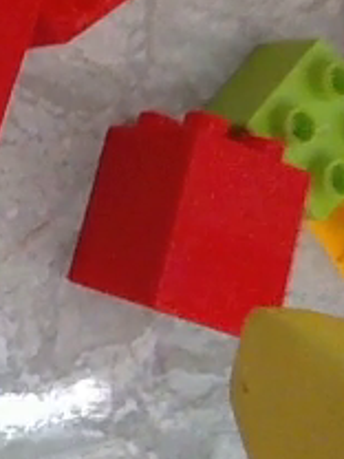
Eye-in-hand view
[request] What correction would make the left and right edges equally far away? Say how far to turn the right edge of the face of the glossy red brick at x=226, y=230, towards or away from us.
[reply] turn it towards us by 40°
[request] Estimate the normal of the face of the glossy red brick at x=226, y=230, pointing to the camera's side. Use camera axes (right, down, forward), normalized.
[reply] (0.60, 0.10, -0.80)
